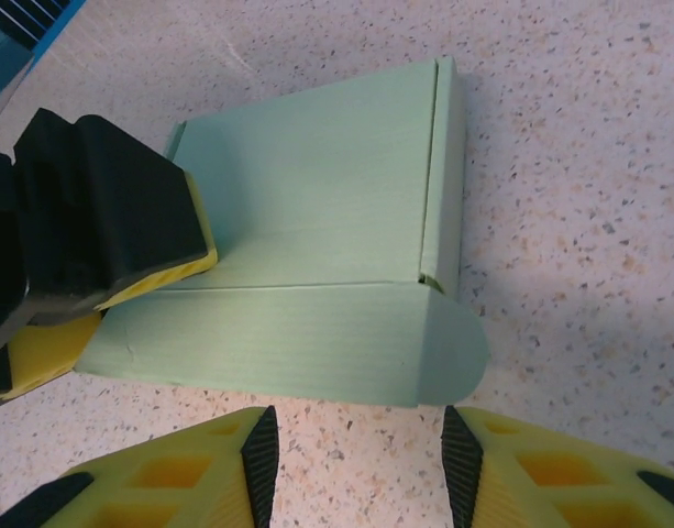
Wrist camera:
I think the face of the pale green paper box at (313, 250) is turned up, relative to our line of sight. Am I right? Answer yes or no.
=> Yes.
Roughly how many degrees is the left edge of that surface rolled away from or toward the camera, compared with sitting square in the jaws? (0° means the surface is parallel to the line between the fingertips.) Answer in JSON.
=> {"direction": "away", "degrees": 22}
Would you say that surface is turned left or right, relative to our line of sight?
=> Left.
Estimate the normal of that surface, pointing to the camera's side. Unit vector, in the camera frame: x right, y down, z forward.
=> (-0.41, -0.42, -0.81)
